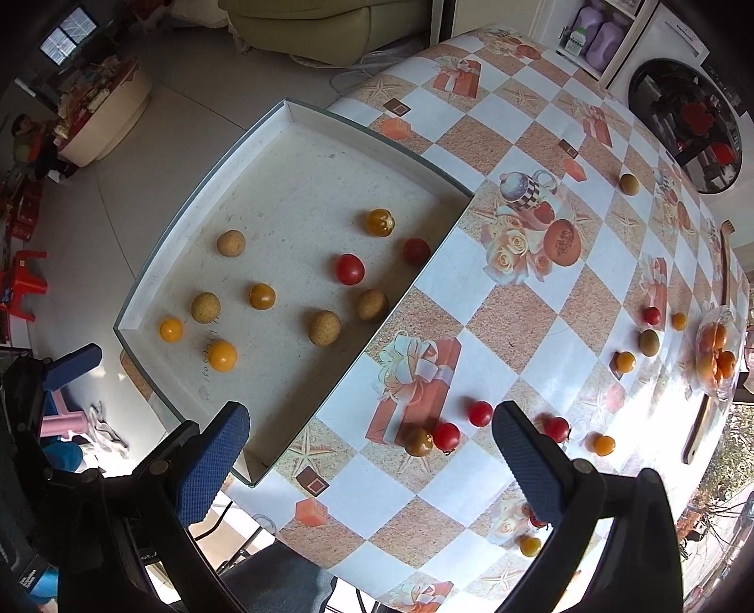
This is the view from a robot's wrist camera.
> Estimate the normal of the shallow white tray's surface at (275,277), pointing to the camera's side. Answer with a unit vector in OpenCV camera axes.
(-0.02, -0.14, -0.99)
